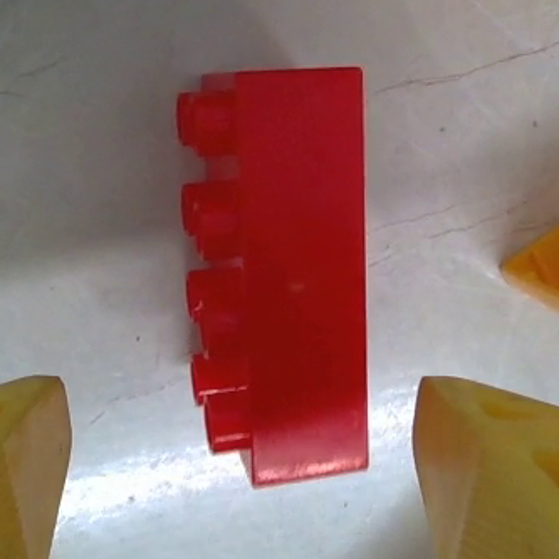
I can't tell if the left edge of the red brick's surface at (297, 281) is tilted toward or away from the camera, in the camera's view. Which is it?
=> Toward the camera.
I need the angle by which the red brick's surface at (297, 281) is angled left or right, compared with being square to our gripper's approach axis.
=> Right by 8 degrees.
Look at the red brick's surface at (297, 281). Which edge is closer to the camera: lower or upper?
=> The upper edge.
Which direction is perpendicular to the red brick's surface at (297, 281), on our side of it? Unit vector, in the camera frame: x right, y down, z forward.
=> x=0.20, y=0.30, z=-0.93
